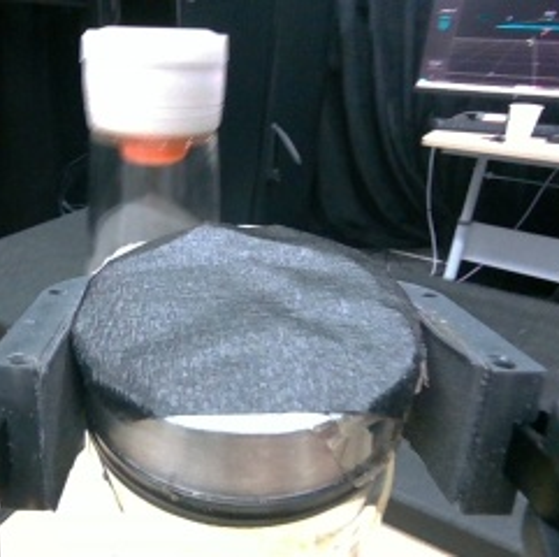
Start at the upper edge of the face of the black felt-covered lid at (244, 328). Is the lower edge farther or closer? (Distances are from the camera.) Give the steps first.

Normal (right, down, forward): (0.03, -0.79, -0.61)
Result: Closer

